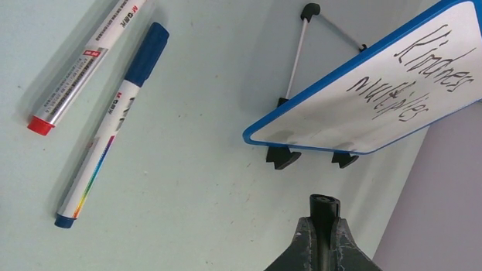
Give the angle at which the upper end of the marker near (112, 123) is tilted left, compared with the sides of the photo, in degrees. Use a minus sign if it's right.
-27
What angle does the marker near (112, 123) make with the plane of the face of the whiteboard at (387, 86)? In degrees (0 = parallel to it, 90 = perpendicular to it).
47°
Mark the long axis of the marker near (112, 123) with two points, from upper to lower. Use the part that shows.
(162, 25) and (60, 227)
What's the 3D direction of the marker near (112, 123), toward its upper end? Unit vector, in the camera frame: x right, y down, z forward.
(0.42, -0.90, 0.11)
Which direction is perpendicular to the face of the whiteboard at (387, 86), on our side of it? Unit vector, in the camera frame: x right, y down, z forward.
(0.27, 0.89, -0.36)
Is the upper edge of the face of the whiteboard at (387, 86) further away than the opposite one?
Nope
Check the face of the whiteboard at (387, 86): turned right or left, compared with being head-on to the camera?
Right
